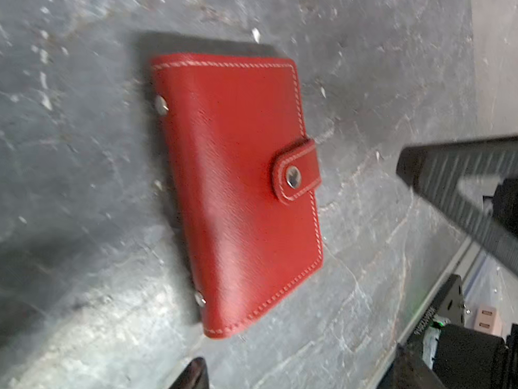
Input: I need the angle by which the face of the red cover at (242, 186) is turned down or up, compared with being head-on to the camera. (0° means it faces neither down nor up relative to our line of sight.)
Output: 3° down.
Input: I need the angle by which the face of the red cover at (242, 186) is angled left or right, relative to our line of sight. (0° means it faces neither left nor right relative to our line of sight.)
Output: 40° right.
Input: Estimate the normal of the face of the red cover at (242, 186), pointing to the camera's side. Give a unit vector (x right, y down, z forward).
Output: [0.68, 0.05, -0.73]
